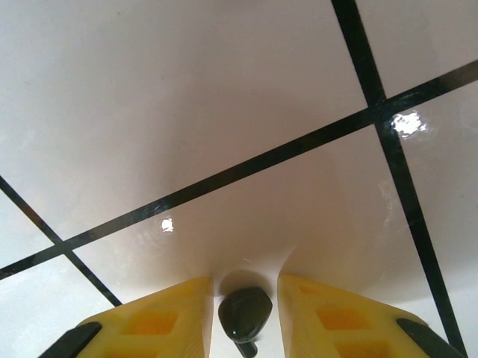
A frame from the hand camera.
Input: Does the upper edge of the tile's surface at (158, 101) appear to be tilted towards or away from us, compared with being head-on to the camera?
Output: towards
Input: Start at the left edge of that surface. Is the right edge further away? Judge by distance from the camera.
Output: no
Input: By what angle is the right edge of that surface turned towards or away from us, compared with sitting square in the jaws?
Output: towards by 7°
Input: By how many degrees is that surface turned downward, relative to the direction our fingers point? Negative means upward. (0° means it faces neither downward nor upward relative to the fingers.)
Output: 2
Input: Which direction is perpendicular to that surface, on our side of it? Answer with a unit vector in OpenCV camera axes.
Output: (-0.12, 0.47, -0.88)
